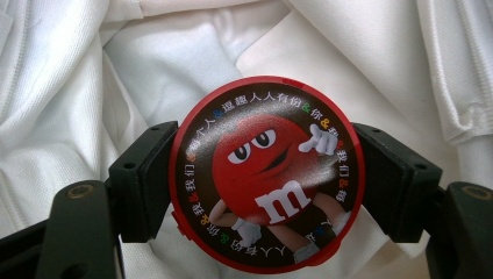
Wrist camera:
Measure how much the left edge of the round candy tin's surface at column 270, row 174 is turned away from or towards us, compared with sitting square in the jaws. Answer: 0°.
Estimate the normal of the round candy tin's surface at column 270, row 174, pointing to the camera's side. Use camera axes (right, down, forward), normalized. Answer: [0.01, -0.07, -1.00]
